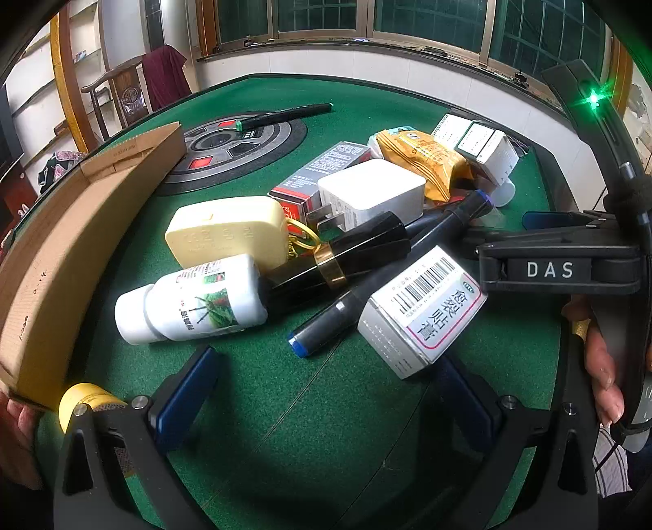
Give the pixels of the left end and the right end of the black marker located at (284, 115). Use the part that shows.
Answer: (236, 128) and (333, 106)
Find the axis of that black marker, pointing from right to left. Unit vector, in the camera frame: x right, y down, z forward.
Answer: (-0.85, 0.41, -0.32)
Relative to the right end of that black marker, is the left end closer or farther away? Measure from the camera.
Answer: Closer.
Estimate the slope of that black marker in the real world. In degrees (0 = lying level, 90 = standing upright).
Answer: 0°.
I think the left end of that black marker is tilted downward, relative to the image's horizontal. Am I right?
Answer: Yes.
